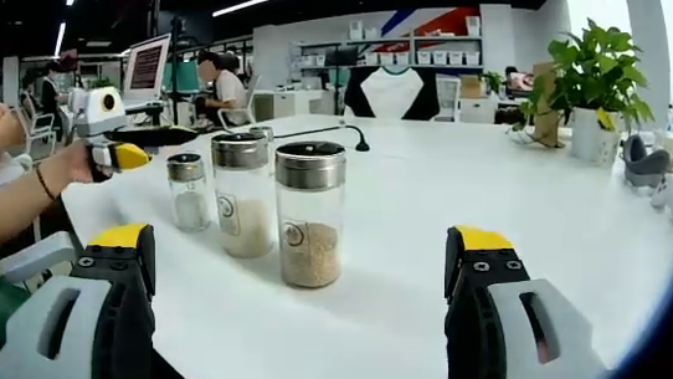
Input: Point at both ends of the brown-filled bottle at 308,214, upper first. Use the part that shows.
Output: 308,140 and 308,287
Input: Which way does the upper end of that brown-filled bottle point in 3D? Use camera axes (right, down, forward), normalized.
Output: (0.02, -0.92, -0.40)
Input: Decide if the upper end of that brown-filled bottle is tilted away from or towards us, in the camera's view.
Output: Towards us
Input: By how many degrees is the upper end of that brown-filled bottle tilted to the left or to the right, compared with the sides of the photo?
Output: 0°
